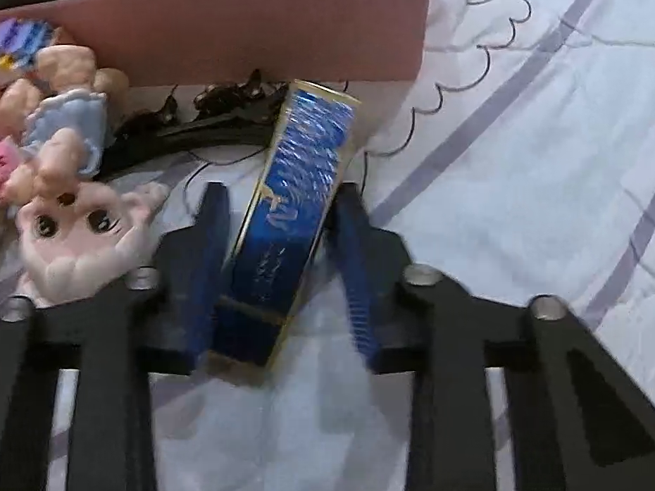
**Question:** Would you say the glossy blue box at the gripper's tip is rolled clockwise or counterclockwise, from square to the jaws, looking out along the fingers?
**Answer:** CW

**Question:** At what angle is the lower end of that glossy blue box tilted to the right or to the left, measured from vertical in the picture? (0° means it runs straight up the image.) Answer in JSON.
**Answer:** {"direction": "left", "degrees": 18}

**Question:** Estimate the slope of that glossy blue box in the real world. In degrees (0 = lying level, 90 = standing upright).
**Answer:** 14 degrees

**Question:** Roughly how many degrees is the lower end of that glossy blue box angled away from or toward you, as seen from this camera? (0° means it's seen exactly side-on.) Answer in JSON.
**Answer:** {"direction": "none", "degrees": 0}

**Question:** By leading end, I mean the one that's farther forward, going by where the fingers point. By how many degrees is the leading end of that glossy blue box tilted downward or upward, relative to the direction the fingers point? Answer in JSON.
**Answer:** {"direction": "up", "degrees": 57}

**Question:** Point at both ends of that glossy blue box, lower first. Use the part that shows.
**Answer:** [237, 360] and [325, 87]

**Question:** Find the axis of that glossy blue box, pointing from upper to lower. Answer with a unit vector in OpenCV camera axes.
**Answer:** (-0.29, 0.96, 0.01)

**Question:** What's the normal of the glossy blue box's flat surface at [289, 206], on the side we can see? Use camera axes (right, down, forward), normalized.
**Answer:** (0.18, 0.06, -0.98)

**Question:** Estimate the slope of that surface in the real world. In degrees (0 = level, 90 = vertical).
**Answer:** 23 degrees

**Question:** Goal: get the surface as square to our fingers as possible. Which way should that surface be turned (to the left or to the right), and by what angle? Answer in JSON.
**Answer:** {"turn": "left", "degrees": 4}

